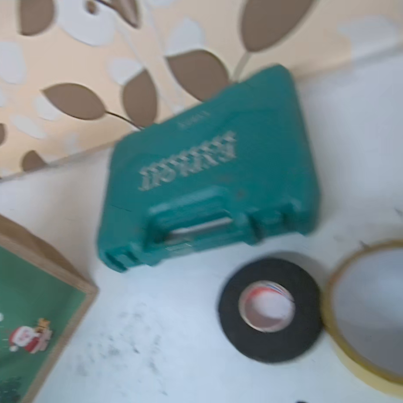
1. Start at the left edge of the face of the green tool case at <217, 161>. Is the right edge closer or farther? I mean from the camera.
Closer.
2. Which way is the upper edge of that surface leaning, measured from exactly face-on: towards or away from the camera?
Away.
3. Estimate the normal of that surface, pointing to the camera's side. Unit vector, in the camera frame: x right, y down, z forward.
x=-0.38, y=-0.54, z=-0.75
